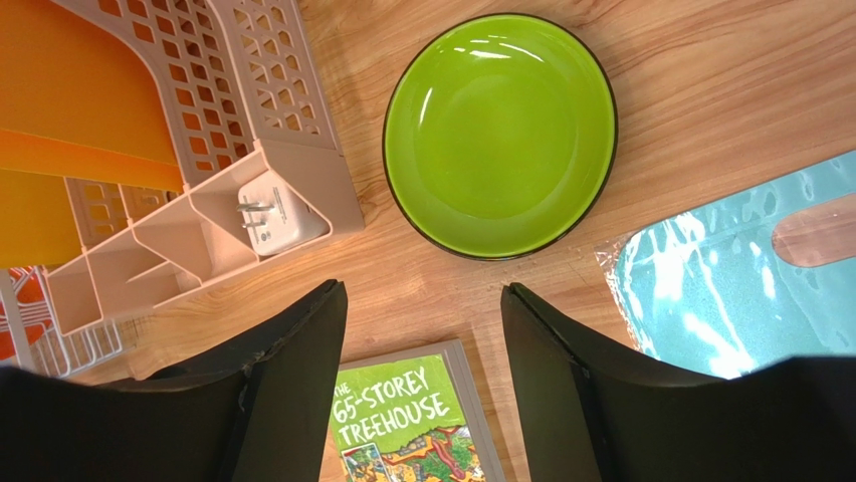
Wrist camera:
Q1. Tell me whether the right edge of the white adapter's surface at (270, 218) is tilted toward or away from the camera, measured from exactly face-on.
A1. toward the camera

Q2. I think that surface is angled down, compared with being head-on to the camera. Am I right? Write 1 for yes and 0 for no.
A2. 1

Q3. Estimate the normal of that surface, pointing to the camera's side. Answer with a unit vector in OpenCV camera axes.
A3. [-0.48, 0.14, -0.86]

